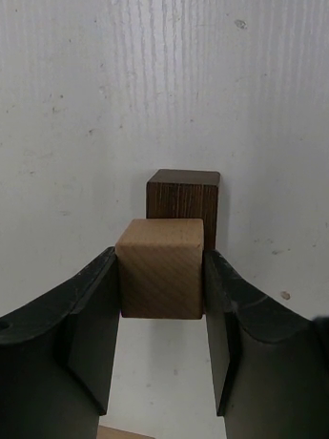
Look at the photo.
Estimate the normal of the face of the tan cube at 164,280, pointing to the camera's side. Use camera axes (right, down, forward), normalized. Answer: x=-0.17, y=0.25, z=-0.95
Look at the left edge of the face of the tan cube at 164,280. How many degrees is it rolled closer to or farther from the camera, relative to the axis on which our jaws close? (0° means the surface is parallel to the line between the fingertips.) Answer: Farther by 8°.
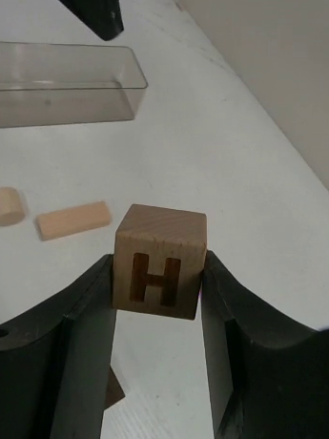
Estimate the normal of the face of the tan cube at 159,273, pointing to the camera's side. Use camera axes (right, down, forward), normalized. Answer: x=-0.09, y=0.35, z=-0.93
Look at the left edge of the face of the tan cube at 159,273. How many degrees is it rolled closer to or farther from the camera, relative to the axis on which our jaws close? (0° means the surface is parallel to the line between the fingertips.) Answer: Farther by 4°.
